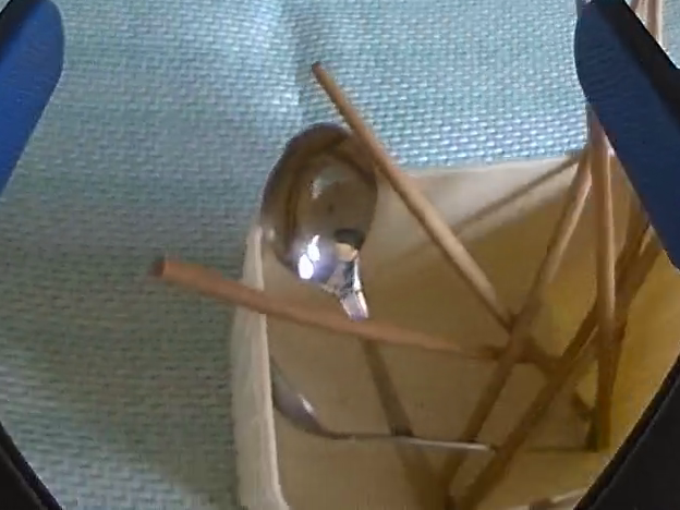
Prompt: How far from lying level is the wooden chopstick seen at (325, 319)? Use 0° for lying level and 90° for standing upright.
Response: 38 degrees.

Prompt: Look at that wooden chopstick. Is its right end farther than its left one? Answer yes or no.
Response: Yes.

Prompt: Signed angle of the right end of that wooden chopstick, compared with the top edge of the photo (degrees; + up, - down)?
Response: -14

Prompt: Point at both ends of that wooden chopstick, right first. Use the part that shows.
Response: (503, 353) and (153, 264)

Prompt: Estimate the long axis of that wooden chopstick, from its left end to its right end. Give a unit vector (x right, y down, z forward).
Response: [0.66, 0.26, 0.70]

